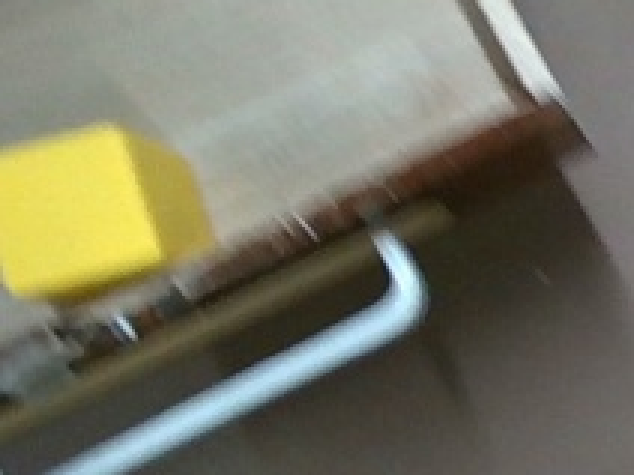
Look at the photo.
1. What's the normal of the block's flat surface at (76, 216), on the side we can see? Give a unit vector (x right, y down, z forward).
x=-0.34, y=-0.24, z=-0.91
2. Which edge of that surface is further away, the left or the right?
left
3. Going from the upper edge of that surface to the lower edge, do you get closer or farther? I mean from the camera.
closer
